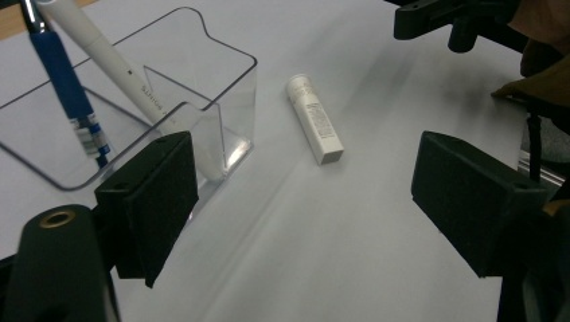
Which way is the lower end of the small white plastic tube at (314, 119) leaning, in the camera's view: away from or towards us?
Towards us
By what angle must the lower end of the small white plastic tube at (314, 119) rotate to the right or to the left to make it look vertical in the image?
Turn it 23° to the left
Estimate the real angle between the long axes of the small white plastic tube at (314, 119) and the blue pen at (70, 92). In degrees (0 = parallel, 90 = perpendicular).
56°
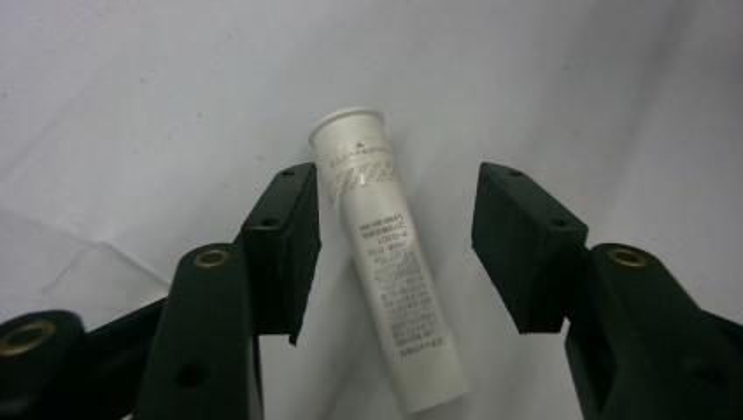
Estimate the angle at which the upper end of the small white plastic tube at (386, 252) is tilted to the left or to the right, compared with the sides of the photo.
20° to the left
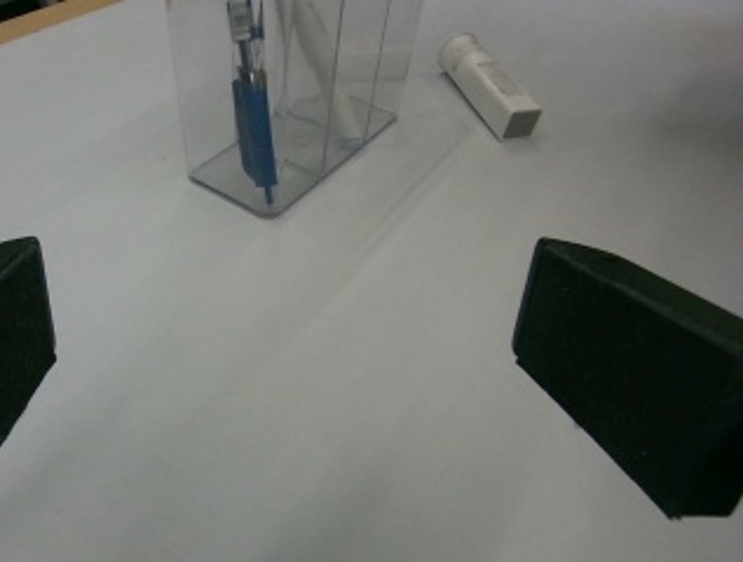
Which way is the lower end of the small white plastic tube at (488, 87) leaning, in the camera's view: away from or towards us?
Towards us
